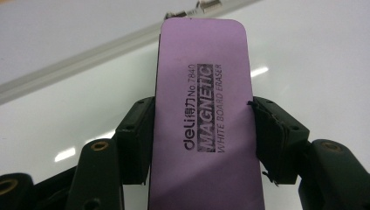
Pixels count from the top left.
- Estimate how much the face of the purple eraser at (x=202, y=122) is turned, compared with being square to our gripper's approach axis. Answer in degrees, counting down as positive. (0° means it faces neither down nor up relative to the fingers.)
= -37
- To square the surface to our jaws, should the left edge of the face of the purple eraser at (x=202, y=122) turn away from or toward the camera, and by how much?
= turn it 2° away from the camera
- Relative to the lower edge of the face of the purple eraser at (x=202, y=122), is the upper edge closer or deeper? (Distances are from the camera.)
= deeper
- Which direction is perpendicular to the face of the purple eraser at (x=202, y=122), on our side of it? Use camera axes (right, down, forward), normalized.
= [0.03, -0.33, -0.94]
